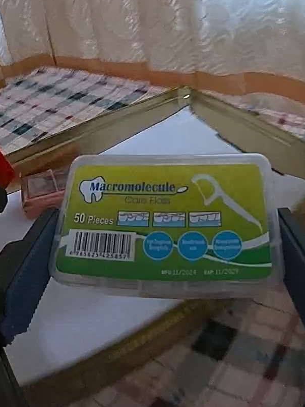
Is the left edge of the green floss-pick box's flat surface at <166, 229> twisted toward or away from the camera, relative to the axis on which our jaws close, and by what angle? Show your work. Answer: Normal (right, down, forward): [-0.11, -0.40, -0.91]
Line between the fingertips: [1.00, 0.01, -0.04]
Result: Away by 4°.
